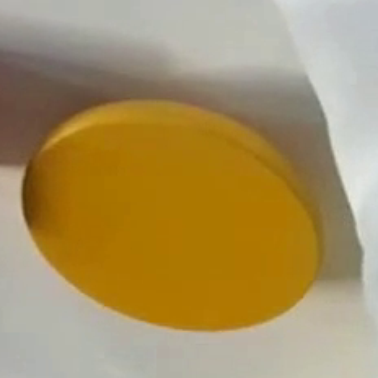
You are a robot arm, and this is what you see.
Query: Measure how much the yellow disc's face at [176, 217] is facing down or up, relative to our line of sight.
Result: 41 deg down
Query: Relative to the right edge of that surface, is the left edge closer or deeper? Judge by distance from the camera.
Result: Deeper
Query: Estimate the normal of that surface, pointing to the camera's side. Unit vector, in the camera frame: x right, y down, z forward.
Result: (-0.20, 0.62, -0.76)
